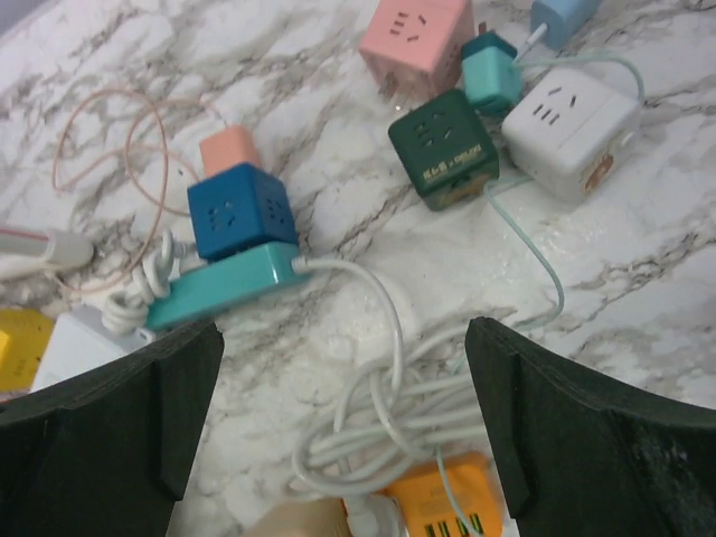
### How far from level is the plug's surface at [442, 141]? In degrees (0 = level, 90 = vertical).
1 degree

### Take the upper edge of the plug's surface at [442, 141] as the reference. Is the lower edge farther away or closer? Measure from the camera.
closer

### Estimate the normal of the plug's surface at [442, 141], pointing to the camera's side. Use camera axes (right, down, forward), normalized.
x=-0.32, y=-0.10, z=-0.94

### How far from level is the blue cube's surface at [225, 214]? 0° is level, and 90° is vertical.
2 degrees

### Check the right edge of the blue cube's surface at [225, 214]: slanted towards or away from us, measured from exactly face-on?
towards us

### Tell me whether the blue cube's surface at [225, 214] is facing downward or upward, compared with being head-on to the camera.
upward

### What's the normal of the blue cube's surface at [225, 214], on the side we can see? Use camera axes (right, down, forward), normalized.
x=-0.33, y=-0.12, z=-0.94

